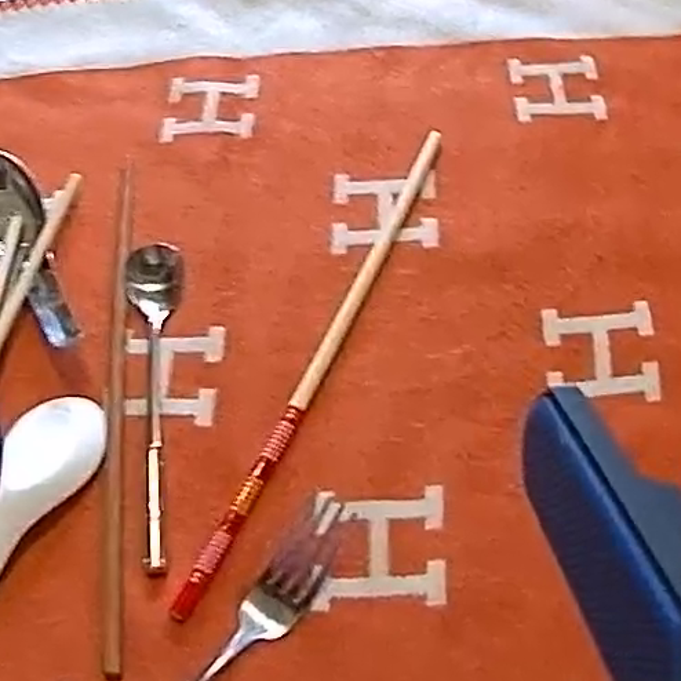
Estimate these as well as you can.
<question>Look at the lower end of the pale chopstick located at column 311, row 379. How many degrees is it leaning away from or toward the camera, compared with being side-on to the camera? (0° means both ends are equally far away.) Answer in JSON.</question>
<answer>{"direction": "toward", "degrees": 25}</answer>
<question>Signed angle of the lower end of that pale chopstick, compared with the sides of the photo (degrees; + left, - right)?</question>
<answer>29</answer>
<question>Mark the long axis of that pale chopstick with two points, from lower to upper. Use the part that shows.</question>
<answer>column 175, row 619 and column 440, row 132</answer>
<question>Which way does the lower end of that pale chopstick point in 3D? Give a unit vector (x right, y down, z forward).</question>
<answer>(-0.42, 0.80, -0.43)</answer>
